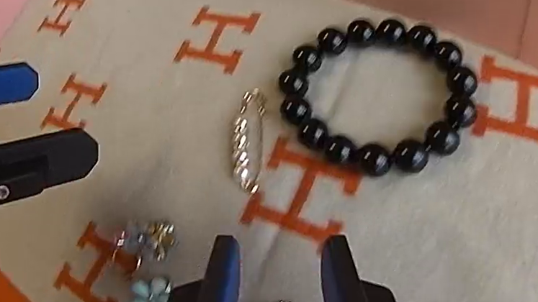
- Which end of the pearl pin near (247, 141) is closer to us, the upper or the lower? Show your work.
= Ends: lower (243, 194); upper (251, 89)
Axis, upper to lower (right, down, forward): [-0.05, 0.90, -0.42]
Result: The lower end.
